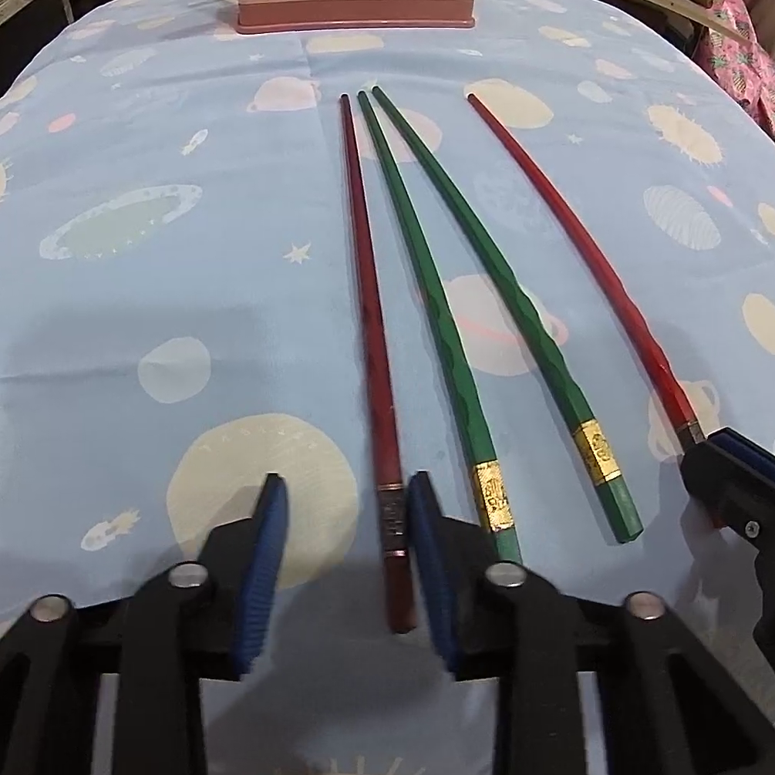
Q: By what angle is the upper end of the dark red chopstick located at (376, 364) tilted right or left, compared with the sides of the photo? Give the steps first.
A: Ends: upper (343, 96); lower (402, 633)
Result: 6° left.
